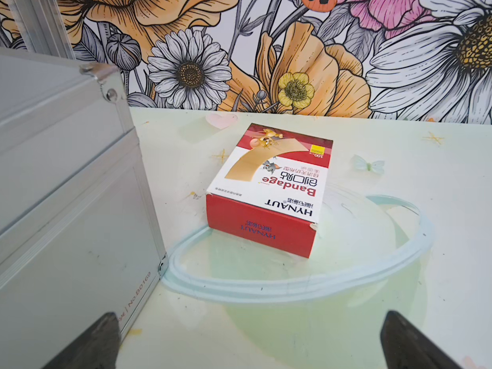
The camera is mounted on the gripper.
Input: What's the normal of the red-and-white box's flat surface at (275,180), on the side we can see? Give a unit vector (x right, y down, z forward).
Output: (0.02, -0.76, -0.65)
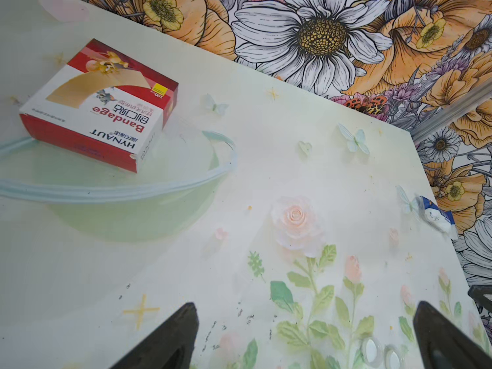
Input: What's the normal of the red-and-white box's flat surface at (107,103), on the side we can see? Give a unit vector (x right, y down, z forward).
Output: (0.32, -0.42, -0.85)
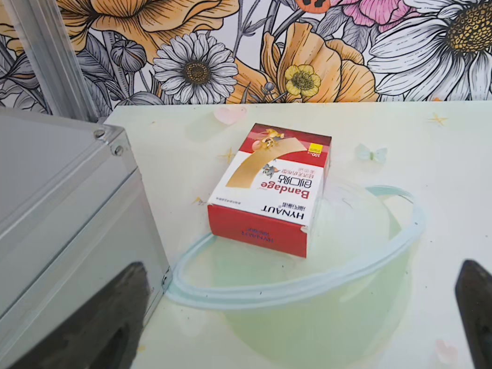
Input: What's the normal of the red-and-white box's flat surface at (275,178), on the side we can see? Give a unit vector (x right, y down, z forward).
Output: (-0.09, -0.71, -0.70)
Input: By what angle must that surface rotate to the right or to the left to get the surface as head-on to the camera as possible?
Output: Turn it 3 degrees to the right.
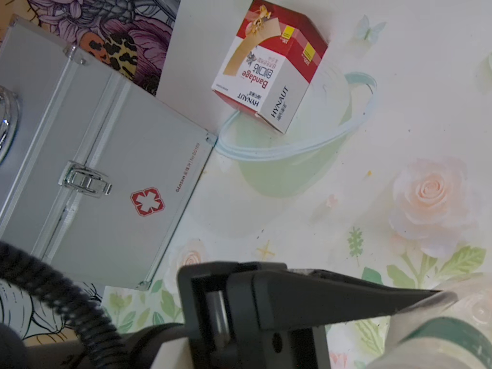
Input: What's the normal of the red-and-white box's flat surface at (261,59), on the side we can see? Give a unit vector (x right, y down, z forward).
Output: (-0.71, -0.35, -0.61)
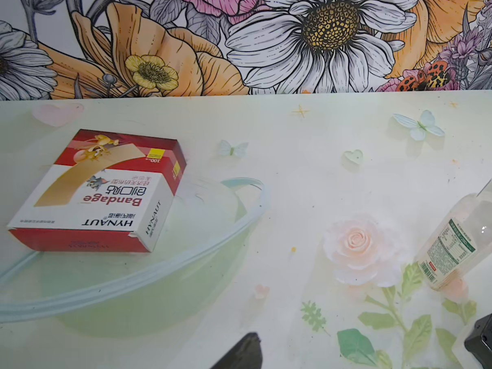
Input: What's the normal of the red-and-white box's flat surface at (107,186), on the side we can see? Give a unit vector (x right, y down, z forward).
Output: (-0.10, -0.63, -0.77)
